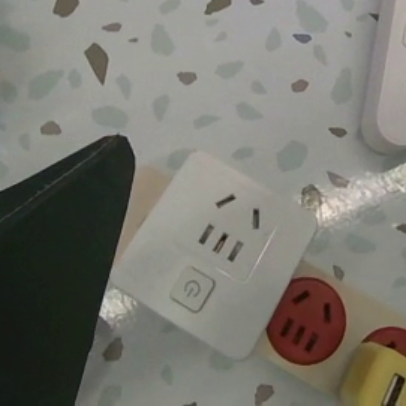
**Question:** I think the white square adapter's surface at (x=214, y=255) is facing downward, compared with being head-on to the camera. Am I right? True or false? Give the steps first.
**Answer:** Normal (right, down, forward): (-0.02, -0.22, -0.97)
Result: False.

